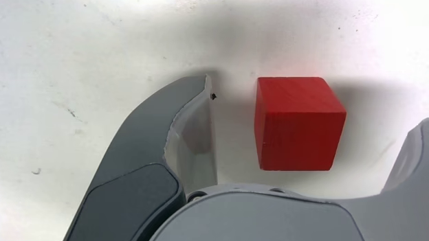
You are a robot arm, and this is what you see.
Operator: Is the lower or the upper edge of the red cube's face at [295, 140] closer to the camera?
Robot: The upper edge.
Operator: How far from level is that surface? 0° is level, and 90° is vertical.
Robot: 4 degrees.
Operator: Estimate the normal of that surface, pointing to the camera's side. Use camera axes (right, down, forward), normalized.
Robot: [-0.03, 0.53, -0.85]
